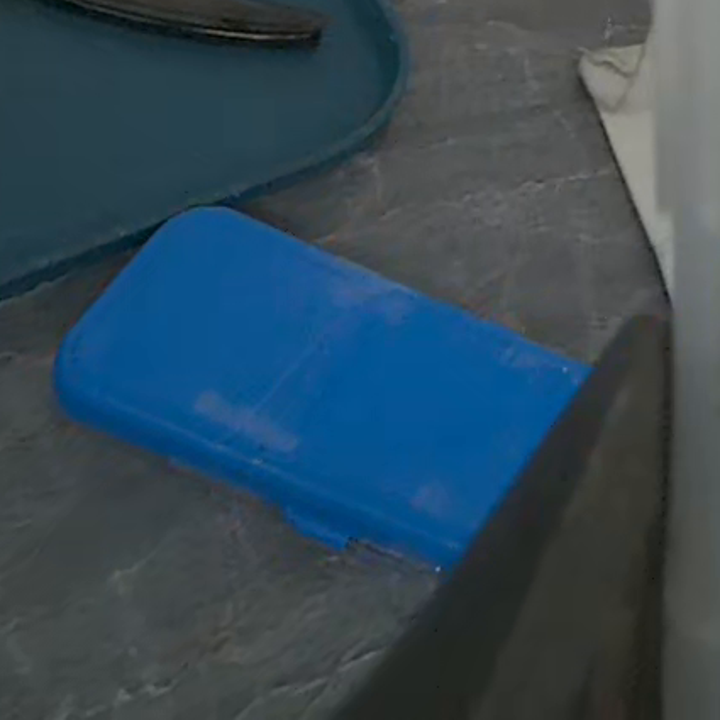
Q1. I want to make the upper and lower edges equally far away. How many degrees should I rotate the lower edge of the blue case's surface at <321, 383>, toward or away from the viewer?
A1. Turn it away from the viewer by 29 degrees.

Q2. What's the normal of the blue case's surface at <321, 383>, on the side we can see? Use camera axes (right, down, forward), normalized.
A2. (0.09, -0.49, -0.87)

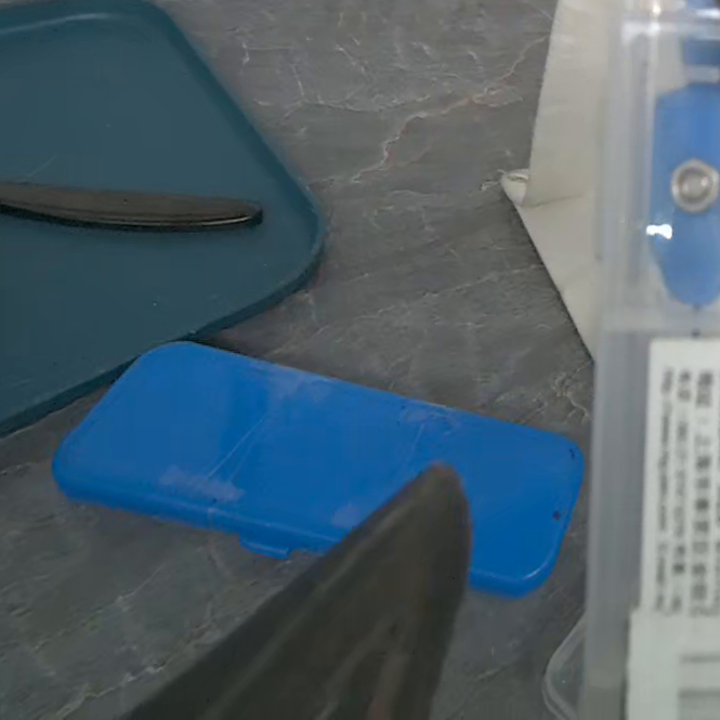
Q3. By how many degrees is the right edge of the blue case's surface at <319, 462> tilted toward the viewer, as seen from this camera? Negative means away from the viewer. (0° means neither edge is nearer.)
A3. 8

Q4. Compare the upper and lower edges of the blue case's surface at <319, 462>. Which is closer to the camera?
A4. Lower.

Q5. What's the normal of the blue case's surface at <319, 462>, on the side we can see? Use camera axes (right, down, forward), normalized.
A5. (-0.09, -0.53, -0.84)

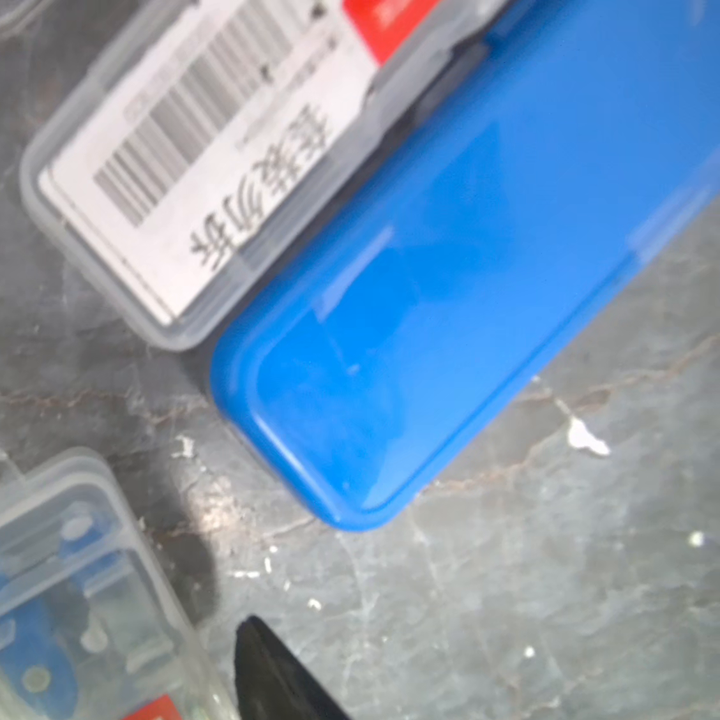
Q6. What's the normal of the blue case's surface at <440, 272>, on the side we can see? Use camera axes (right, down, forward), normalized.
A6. (0.61, 0.14, -0.78)

